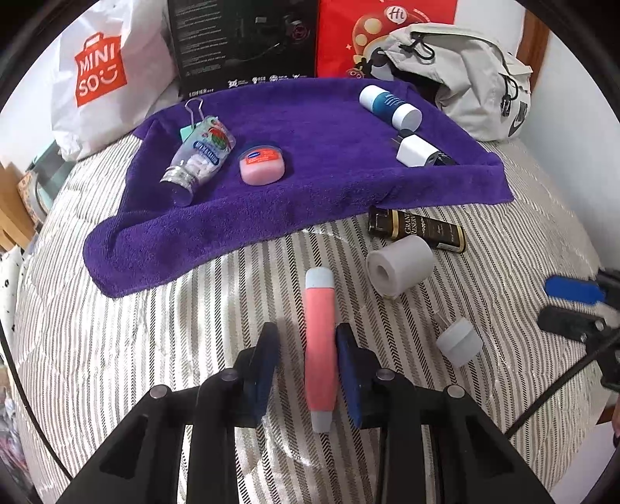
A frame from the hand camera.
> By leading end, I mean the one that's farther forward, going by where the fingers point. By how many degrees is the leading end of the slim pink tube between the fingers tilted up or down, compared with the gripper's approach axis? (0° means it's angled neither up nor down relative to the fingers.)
52° up
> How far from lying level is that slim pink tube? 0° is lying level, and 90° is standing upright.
6°
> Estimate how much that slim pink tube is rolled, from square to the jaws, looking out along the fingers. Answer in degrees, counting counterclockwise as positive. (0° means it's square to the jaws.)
0
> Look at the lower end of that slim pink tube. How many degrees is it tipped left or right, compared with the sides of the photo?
1° right
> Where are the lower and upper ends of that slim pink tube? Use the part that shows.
320,433 and 318,266
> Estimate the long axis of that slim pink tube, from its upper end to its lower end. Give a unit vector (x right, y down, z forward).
[0.01, 0.89, -0.45]
